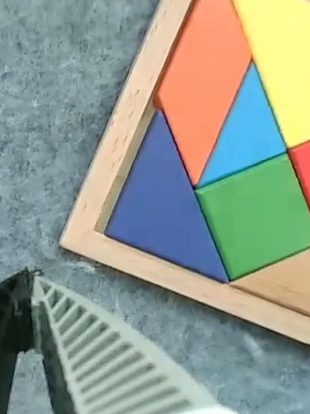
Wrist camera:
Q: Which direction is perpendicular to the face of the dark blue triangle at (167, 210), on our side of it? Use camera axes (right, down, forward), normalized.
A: x=0.13, y=0.06, z=-0.99
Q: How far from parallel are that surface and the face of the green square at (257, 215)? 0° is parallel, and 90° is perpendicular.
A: 6°
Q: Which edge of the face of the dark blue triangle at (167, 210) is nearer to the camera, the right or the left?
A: left
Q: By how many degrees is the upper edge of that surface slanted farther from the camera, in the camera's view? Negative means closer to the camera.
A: -4
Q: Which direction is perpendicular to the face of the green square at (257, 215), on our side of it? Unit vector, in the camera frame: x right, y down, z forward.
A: x=0.24, y=0.06, z=-0.97
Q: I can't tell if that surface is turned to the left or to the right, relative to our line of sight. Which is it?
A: right
